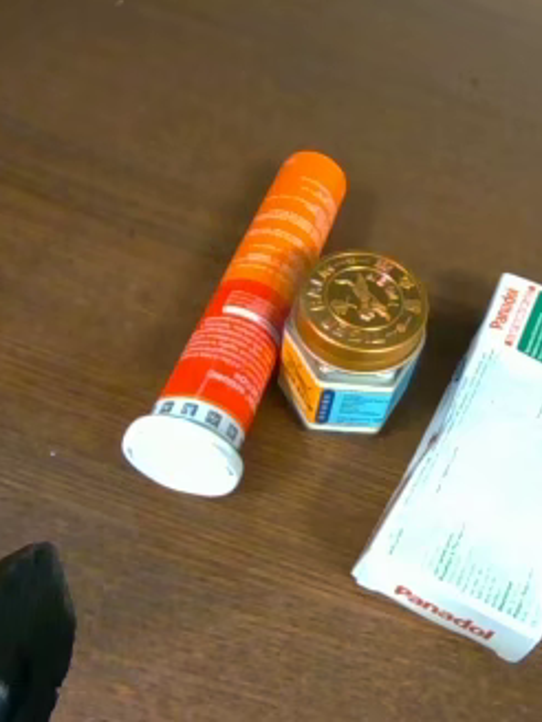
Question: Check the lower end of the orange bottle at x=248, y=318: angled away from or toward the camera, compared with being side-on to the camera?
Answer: toward the camera

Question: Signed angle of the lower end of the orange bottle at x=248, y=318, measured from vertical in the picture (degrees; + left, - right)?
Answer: 24

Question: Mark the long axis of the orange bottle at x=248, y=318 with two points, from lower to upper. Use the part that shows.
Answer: x=171, y=488 and x=322, y=154

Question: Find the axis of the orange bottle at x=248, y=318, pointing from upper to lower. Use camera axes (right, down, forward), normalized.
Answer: [-0.29, 0.76, -0.59]

